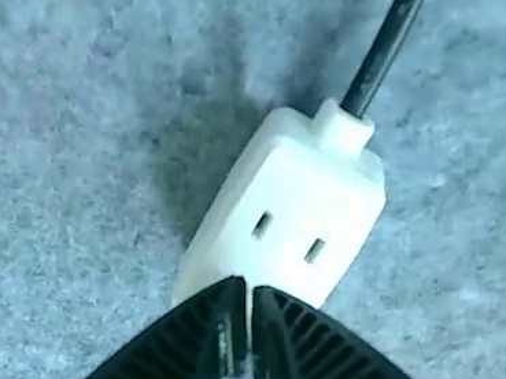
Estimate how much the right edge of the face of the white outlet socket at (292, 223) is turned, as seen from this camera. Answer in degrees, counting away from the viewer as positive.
-3
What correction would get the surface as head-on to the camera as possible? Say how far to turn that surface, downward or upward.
turn it up by 28 degrees
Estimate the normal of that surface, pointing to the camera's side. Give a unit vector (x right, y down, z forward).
[-0.10, 0.41, -0.90]
